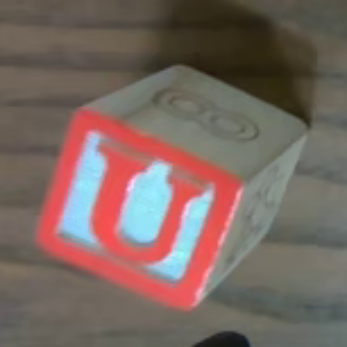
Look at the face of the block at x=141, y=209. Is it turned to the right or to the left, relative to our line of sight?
left
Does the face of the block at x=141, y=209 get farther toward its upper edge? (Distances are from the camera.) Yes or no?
no
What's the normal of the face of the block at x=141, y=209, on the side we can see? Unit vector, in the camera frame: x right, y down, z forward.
x=-0.48, y=0.37, z=-0.79
